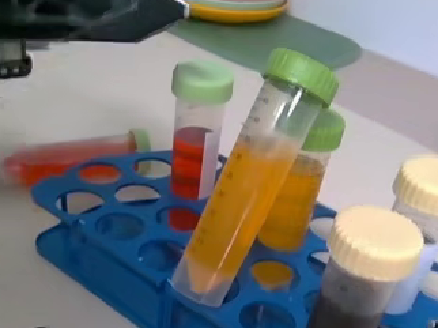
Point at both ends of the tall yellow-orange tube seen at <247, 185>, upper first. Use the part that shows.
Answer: <310, 58> and <190, 299>
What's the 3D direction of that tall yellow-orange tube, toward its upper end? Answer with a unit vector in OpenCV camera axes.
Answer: (0.44, -0.90, -0.03)
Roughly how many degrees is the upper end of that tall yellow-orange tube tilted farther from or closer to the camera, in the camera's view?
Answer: 2 deg closer to the camera
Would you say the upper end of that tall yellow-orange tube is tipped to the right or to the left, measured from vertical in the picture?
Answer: to the right
